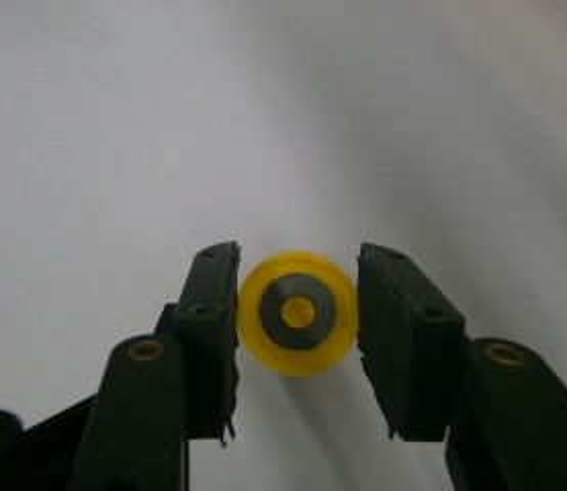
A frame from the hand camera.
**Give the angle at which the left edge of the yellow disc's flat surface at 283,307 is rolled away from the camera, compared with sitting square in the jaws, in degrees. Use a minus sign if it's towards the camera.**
3

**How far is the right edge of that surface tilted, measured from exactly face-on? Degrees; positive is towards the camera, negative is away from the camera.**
-2

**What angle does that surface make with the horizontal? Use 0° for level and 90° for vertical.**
14 degrees

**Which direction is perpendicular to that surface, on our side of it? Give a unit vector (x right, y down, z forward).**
[0.03, -0.09, -1.00]

